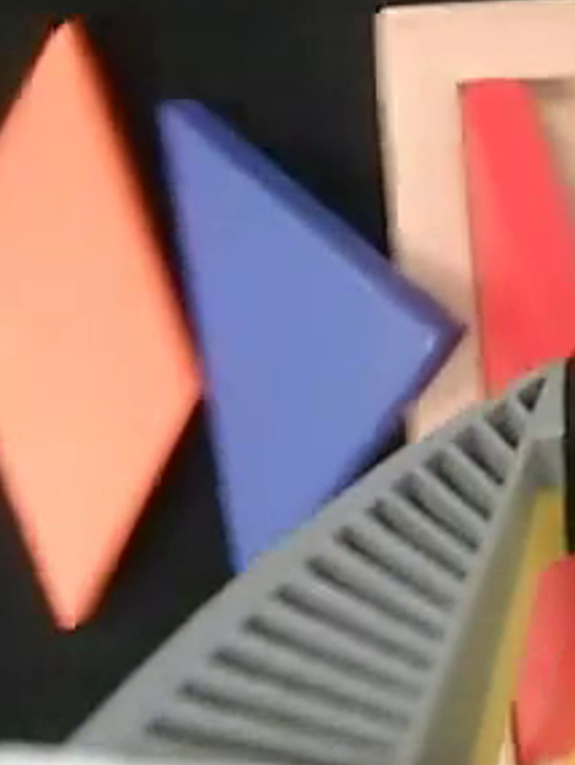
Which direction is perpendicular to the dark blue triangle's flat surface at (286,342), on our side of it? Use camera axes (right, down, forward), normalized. [-0.49, 0.25, -0.83]
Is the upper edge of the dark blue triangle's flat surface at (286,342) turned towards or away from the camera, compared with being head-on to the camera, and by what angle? towards by 15°
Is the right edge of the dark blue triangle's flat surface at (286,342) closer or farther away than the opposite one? closer
